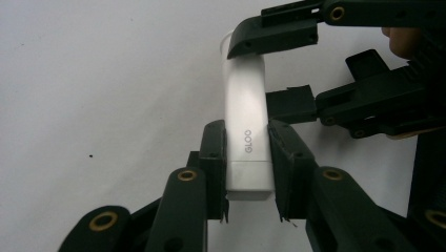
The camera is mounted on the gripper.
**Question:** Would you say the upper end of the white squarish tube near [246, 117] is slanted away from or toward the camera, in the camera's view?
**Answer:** away

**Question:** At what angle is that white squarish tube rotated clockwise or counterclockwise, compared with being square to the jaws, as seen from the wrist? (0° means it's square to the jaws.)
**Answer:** counterclockwise by 2°

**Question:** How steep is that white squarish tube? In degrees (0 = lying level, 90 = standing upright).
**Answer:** 8°

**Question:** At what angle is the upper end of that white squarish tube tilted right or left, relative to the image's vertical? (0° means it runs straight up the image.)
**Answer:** left by 4°

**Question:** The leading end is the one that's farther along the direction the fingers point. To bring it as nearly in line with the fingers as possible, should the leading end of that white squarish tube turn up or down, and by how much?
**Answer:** turn it down by 51°

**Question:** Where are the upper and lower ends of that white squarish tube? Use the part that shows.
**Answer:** [240, 31] and [253, 200]

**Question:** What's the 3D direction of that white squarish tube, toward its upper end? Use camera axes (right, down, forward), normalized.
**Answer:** (-0.03, -0.93, 0.37)

